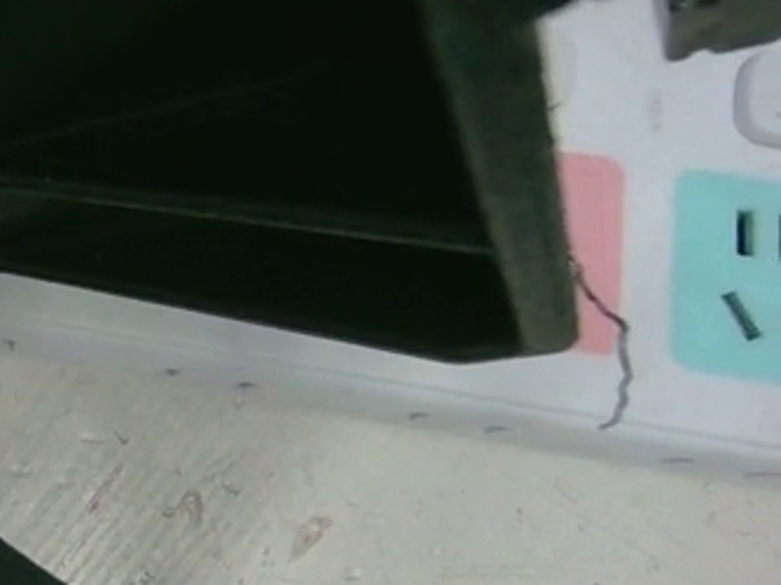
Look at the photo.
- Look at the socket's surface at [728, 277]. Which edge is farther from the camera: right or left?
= the right edge
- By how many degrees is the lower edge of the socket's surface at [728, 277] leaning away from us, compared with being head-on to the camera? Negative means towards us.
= -10
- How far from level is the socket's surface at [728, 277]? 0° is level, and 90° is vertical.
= 4 degrees
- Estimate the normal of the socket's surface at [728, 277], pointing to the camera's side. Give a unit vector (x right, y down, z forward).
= [0.42, -0.13, -0.90]
